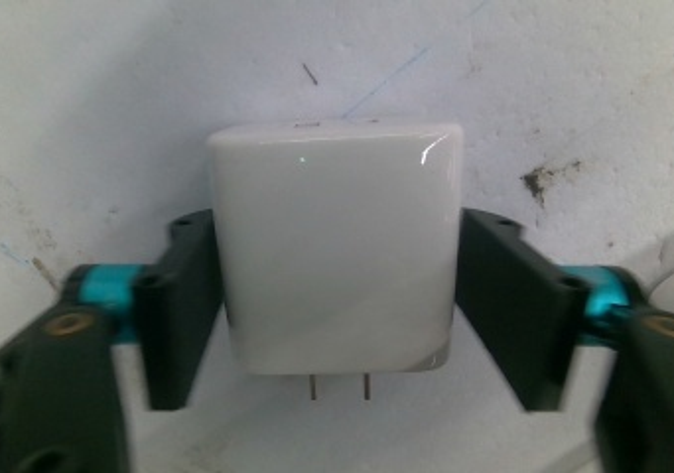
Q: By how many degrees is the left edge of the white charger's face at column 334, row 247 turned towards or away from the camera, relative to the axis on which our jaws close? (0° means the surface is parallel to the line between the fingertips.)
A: away by 4 degrees
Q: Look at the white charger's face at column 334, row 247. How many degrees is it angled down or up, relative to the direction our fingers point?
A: 0 degrees
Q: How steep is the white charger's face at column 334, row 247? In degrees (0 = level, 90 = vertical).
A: 1 degree
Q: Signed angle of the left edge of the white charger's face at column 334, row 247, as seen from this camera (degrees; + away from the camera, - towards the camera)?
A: 0
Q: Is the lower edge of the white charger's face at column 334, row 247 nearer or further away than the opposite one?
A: further away
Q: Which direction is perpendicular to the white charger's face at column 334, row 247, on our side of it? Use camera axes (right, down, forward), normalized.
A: x=0.00, y=0.30, z=-0.95
